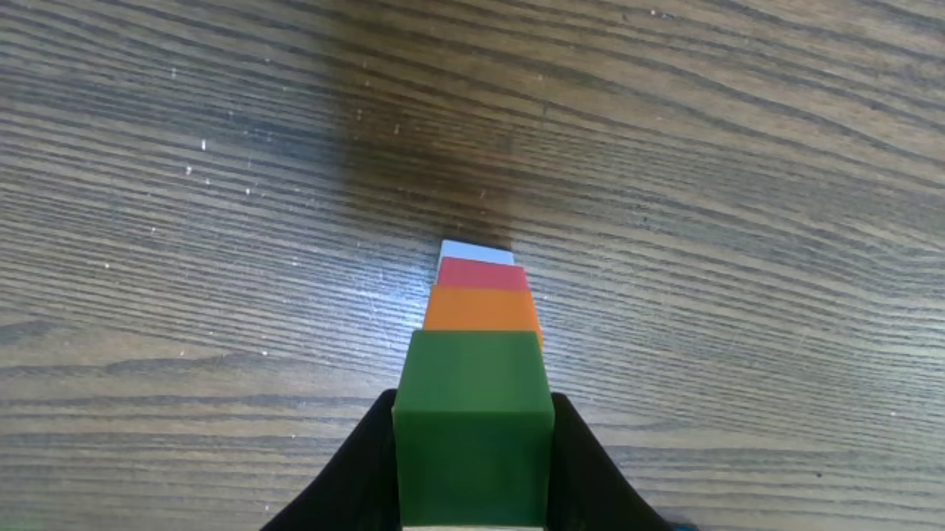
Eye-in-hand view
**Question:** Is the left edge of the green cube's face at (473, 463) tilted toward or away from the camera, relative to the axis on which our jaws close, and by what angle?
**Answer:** 0°.

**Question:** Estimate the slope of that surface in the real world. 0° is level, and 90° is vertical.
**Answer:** 8°.

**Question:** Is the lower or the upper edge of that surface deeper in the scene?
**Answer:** Lower.

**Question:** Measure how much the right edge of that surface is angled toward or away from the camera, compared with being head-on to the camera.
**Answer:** 0°.

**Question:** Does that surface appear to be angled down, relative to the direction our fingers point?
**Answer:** No.

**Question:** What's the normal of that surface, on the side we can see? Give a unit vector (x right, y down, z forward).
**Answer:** (0.00, 0.21, -0.98)

